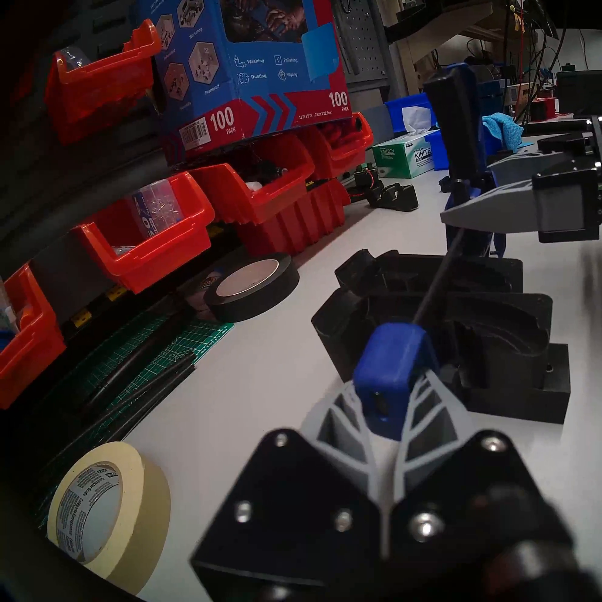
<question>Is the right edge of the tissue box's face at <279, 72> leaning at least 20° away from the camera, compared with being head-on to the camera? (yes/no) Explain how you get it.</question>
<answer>Normal (right, down, forward): x=0.69, y=0.15, z=-0.71
Result: Yes</answer>
